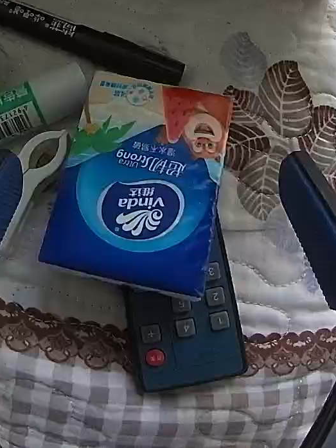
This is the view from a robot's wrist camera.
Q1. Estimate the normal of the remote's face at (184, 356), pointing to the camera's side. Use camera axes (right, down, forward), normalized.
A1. [0.07, -0.11, -0.99]

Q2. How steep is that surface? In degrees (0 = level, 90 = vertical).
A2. 6°

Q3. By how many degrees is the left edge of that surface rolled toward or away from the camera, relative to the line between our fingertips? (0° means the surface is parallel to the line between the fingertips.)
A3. 1° toward

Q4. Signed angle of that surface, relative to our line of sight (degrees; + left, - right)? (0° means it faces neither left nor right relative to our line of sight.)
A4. -7

